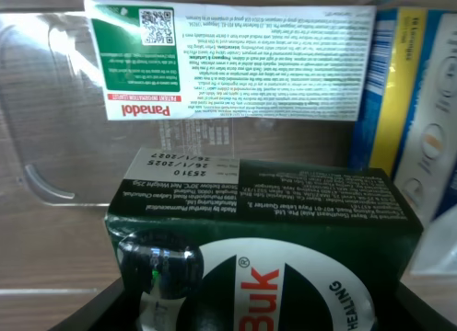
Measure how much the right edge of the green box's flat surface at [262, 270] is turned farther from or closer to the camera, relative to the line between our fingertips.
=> Farther by 3°
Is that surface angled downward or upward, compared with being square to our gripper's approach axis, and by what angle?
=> Up by 6°
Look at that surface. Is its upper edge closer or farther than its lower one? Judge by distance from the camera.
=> Closer
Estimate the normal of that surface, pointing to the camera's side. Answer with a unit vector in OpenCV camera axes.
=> (-0.06, 0.34, -0.94)
